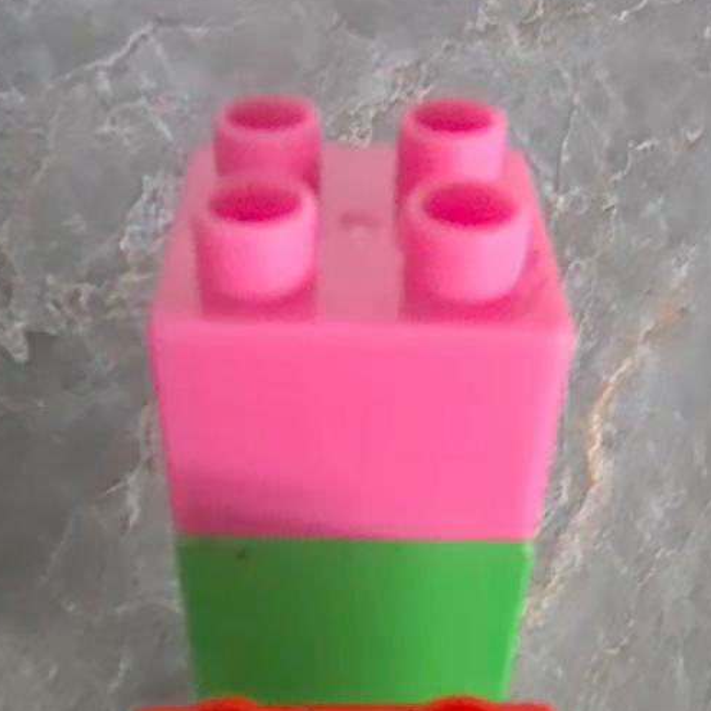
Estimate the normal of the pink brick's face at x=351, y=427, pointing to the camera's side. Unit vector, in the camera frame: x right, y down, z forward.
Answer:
x=-0.02, y=0.54, z=-0.84
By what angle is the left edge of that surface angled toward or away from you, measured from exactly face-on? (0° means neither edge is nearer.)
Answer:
Away by 1°
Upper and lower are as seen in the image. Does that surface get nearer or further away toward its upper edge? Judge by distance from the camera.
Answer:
Nearer
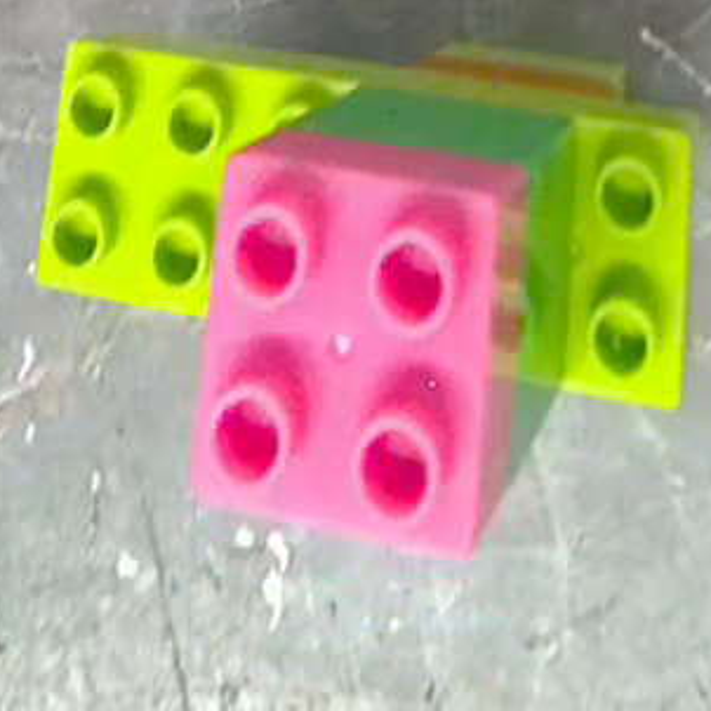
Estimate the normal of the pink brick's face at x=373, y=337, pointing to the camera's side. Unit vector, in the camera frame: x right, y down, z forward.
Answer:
x=-0.23, y=0.24, z=-0.94
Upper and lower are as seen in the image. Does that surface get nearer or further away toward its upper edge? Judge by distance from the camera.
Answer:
Nearer
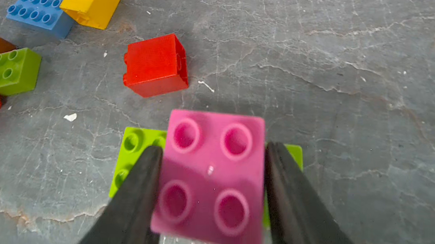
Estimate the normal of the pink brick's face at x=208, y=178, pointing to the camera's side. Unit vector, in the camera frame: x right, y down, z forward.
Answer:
x=-0.19, y=-0.08, z=-0.98
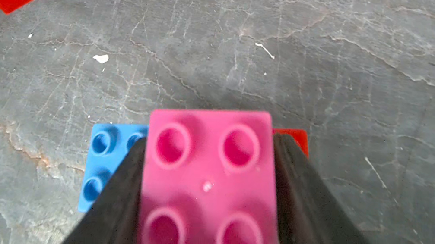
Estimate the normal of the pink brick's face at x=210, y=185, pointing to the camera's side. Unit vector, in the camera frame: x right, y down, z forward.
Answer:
x=-0.06, y=-0.09, z=-0.99
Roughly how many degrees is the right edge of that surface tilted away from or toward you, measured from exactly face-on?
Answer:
Toward by 5°
